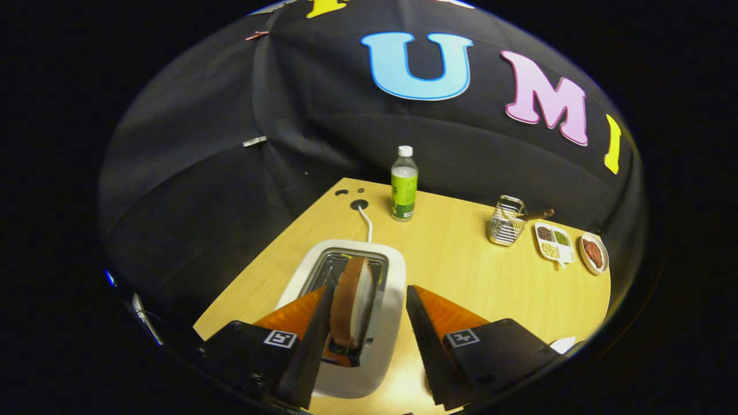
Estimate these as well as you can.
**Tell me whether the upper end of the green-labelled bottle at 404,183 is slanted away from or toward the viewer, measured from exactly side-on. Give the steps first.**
Ends: upper 404,145; lower 403,220
Axis, lower to upper (right, down, forward): x=-0.05, y=-0.89, z=-0.45
Result: Toward.

